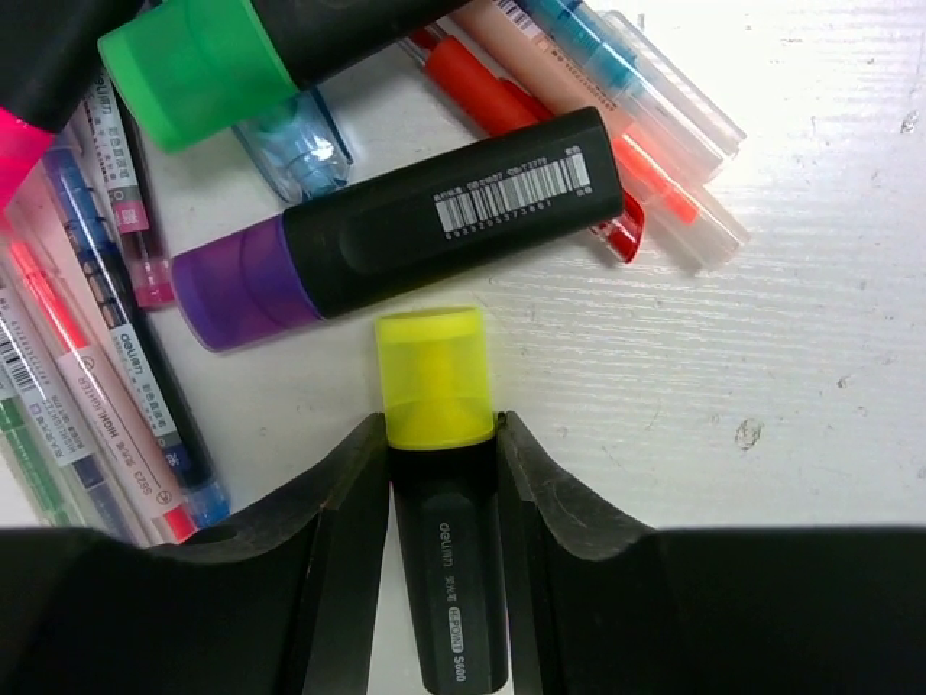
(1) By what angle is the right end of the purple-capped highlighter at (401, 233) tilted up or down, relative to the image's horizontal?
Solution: Up by 21 degrees.
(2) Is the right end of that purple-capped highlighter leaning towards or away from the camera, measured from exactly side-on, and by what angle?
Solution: Towards the camera by 13 degrees.
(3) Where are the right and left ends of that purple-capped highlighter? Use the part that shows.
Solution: (613, 154) and (185, 315)
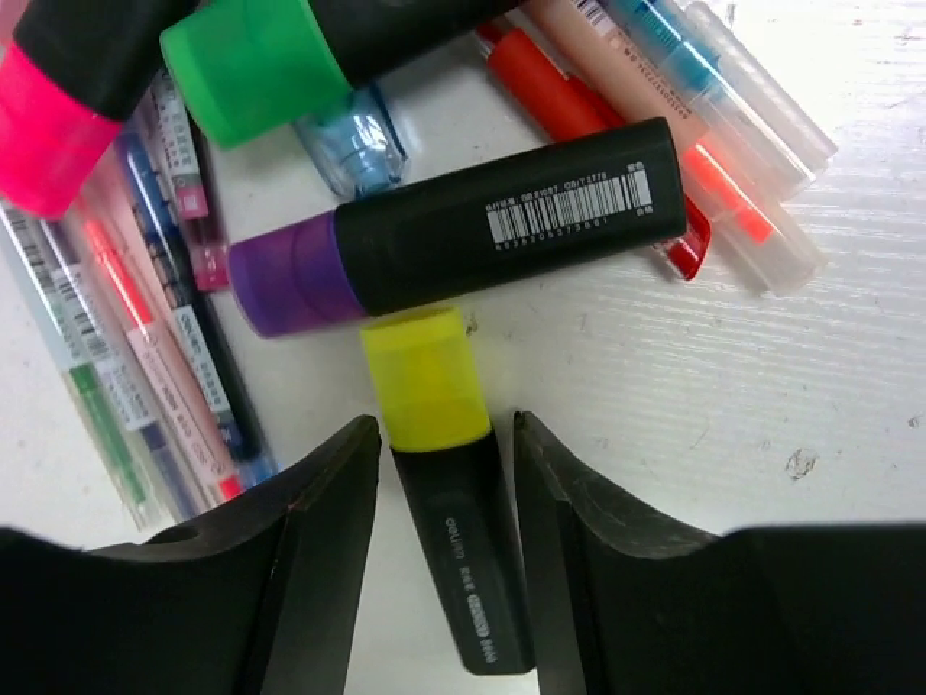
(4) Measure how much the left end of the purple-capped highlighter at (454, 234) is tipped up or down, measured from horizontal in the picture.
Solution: Down by 17 degrees.
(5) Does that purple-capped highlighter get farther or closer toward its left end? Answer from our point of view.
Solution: Farther.
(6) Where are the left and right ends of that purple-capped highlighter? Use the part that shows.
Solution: (237, 300) and (678, 167)
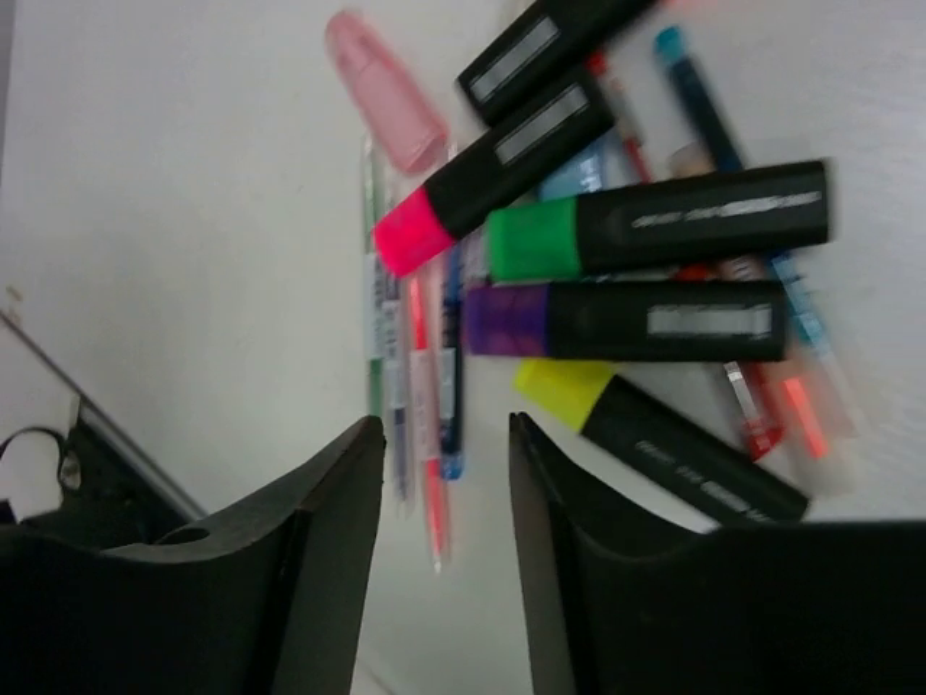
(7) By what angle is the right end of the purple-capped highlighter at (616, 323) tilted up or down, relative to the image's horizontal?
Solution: Down by 1 degree.
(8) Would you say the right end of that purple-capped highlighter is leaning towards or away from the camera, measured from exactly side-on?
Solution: Towards the camera.
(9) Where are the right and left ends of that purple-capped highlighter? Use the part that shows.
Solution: (787, 325) and (465, 321)
